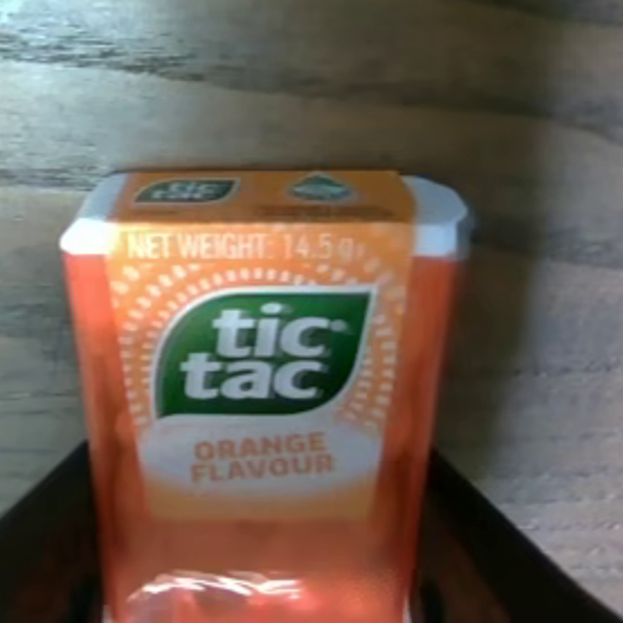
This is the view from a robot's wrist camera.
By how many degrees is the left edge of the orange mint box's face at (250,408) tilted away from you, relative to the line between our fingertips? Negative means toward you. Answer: -3
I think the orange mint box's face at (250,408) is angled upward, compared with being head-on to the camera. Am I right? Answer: Nope.
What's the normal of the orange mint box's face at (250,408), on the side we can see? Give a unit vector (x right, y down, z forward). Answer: [0.08, 0.40, -0.91]
